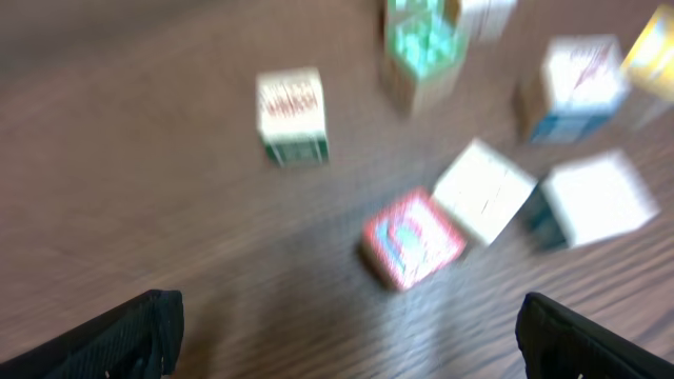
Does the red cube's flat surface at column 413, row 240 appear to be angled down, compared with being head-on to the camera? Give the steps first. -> Normal (right, down, forward): (-0.09, -0.40, -0.91)
Result: no
